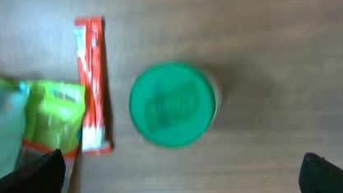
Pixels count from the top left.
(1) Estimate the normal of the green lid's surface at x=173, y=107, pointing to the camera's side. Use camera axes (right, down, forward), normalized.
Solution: (-0.27, 0.03, -0.96)
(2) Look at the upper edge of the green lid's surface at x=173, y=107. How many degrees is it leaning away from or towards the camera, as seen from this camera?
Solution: 4° towards the camera
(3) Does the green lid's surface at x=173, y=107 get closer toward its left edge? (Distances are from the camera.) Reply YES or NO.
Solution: NO
